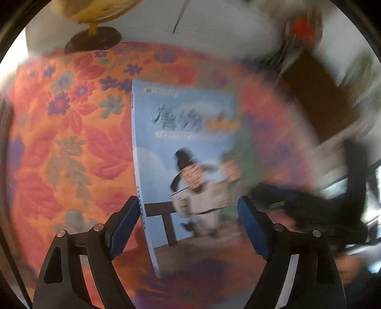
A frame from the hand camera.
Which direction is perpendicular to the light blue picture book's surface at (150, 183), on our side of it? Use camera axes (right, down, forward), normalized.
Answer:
[0.40, -0.38, -0.83]
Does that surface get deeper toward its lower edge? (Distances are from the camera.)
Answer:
Nope.
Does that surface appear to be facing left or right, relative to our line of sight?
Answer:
Right.
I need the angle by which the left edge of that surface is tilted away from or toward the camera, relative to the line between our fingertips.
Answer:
Toward by 22°.
